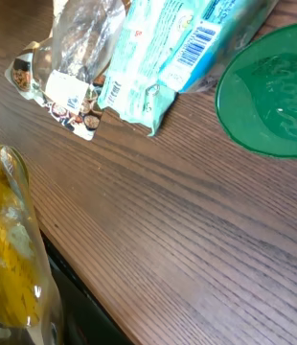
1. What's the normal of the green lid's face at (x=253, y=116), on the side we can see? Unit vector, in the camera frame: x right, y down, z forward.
x=-0.53, y=0.05, z=-0.85
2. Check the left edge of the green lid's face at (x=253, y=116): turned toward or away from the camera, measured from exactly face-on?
Away from the camera
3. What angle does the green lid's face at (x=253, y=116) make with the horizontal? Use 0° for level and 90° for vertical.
3 deg
